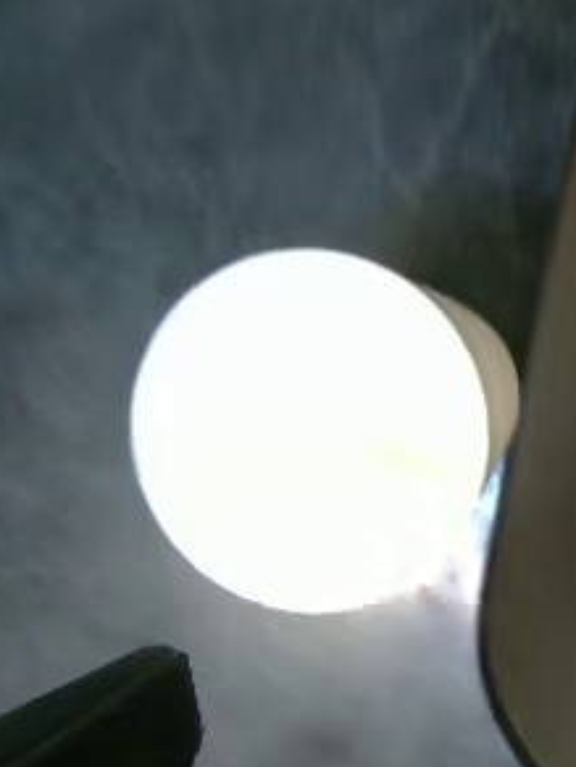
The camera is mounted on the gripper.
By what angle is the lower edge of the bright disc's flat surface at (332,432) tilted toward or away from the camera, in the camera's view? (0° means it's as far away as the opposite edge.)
7 degrees away.
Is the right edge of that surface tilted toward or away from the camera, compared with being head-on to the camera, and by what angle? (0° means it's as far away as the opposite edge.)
20 degrees toward.
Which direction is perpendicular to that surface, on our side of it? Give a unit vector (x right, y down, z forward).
(-0.38, 0.07, -0.92)
